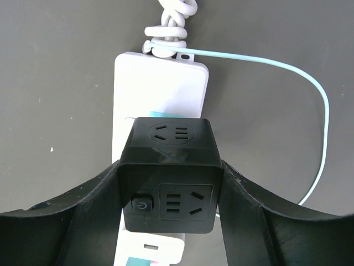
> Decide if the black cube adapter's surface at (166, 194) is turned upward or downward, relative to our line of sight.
Down
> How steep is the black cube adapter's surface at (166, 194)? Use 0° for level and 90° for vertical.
6°
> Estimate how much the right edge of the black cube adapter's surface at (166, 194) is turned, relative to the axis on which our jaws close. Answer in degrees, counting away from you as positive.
1
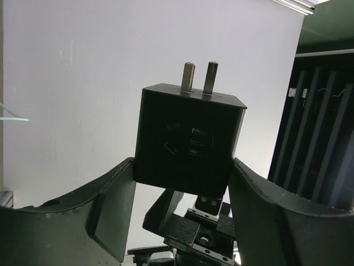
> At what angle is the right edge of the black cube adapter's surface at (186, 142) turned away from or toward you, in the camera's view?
Toward by 4°
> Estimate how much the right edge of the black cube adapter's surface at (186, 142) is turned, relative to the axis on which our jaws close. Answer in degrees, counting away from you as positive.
-4
